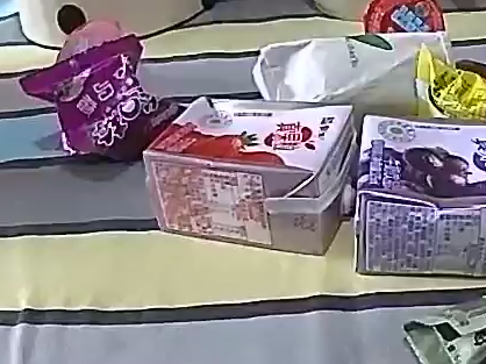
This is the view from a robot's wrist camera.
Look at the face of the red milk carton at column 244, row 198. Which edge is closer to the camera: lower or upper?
The upper edge.

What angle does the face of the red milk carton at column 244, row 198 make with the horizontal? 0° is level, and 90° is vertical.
87°.

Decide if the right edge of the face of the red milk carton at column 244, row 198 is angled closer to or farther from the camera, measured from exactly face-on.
Closer to the camera.

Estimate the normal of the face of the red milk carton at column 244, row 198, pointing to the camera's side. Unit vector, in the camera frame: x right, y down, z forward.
x=-0.39, y=0.52, z=-0.76

